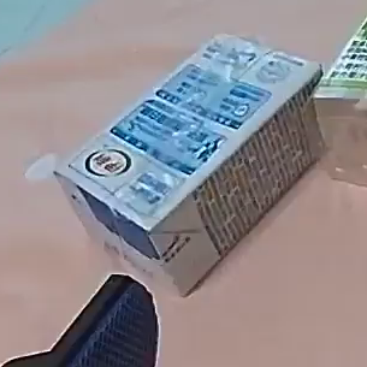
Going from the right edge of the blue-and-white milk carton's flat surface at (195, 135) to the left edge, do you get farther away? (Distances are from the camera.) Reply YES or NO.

YES

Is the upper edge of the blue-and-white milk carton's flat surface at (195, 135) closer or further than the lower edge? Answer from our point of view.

further

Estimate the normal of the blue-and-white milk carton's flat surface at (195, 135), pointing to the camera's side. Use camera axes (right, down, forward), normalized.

x=-0.31, y=-0.69, z=-0.66

